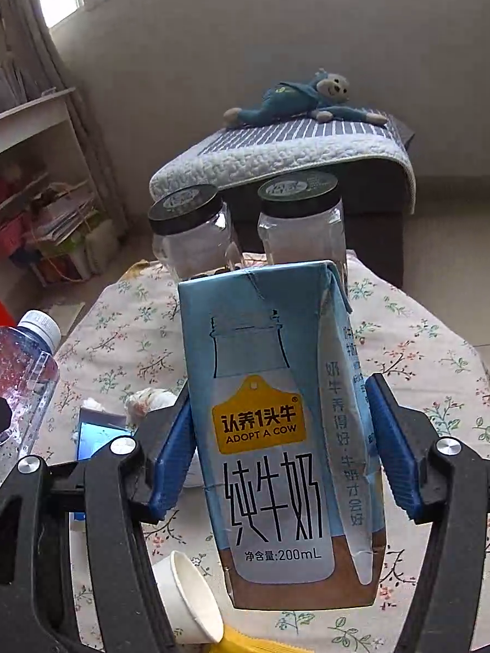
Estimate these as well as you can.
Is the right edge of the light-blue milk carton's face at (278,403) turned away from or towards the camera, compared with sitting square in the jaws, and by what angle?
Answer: 2 degrees towards.
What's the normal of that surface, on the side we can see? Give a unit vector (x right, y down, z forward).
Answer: [-0.16, -0.06, -0.98]
